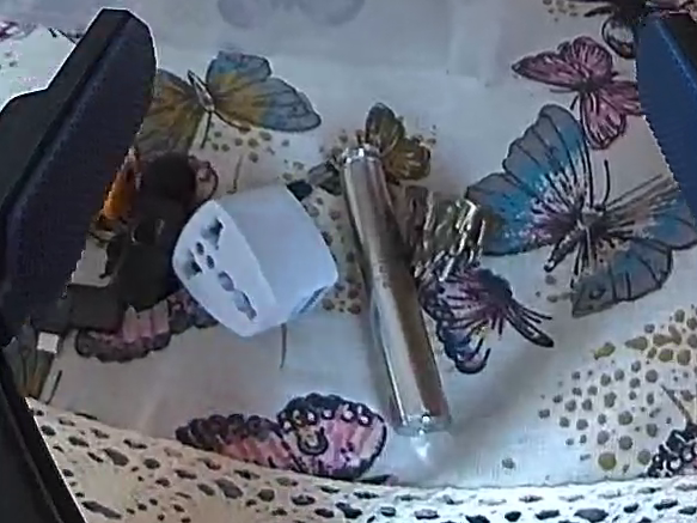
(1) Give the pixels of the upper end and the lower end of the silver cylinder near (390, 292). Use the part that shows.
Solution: (357, 146) and (426, 434)
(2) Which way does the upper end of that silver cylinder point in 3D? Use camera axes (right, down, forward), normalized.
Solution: [-0.15, -0.86, 0.48]
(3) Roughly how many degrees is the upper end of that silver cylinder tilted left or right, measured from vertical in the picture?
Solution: 14° left
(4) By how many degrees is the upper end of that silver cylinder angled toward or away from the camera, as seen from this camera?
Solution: 27° away
